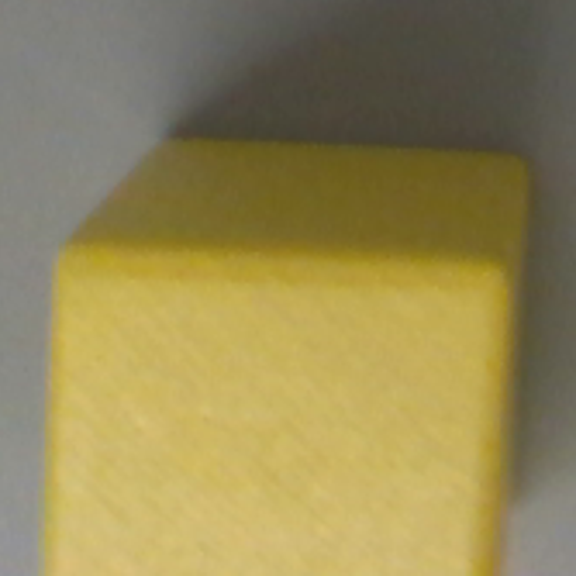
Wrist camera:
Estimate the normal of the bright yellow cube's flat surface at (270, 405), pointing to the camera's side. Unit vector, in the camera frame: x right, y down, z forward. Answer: x=-0.10, y=0.27, z=-0.96
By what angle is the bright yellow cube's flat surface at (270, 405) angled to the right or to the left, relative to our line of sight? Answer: left by 6 degrees
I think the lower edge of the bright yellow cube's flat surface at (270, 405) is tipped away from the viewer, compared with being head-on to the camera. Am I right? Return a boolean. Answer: true
